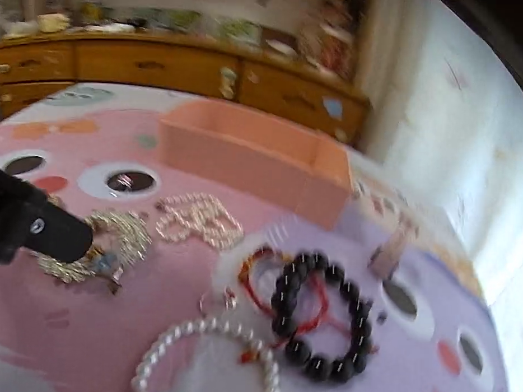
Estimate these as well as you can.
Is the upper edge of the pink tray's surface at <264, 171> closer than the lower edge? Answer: yes
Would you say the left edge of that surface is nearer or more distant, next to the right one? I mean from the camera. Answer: more distant
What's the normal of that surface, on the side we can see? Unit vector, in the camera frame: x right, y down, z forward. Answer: [-0.21, 0.42, -0.88]
